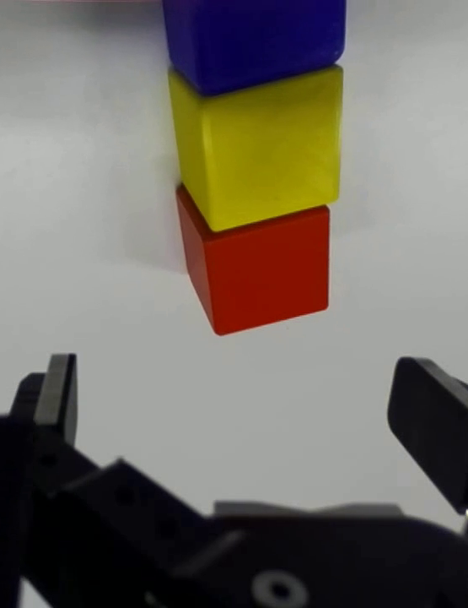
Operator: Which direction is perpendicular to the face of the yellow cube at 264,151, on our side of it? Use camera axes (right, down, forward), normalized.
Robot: [0.30, 0.56, -0.77]
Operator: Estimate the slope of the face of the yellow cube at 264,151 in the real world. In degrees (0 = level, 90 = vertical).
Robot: 0 degrees
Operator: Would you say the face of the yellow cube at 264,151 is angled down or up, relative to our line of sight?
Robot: Down
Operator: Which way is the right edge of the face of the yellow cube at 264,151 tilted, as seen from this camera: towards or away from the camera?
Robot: Away from the camera
